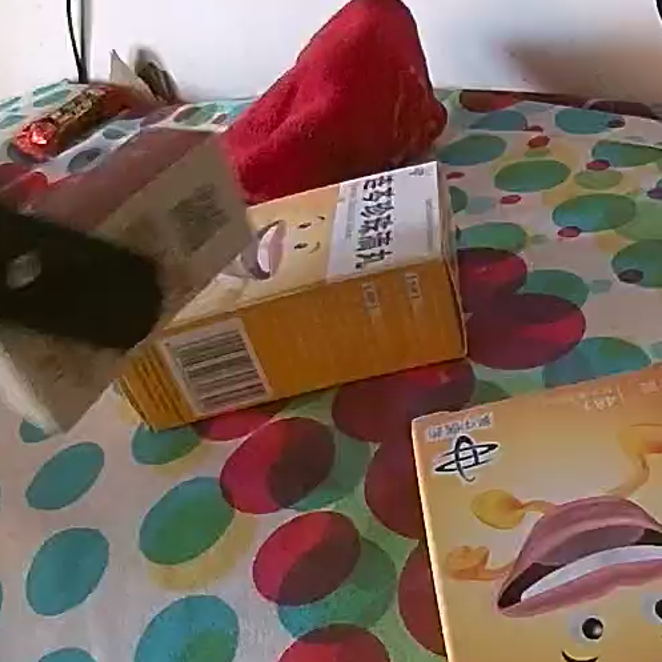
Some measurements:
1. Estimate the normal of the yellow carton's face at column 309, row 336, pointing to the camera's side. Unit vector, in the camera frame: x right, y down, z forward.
[-0.05, 0.55, -0.83]
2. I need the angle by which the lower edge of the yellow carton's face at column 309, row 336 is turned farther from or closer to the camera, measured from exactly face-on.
34 deg farther from the camera.
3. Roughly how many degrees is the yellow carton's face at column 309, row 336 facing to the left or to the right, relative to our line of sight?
5 deg to the left.
